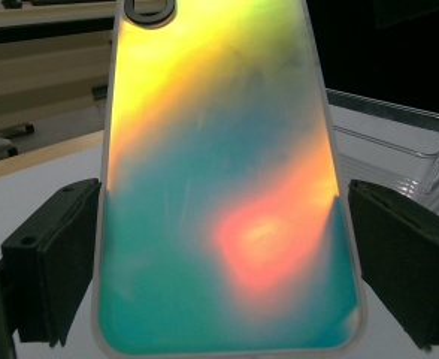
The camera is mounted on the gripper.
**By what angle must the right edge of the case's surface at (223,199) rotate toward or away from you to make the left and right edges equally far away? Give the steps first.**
Normal (right, down, forward): (0.05, -0.31, -0.95)
Result: Turn it 4 deg toward me

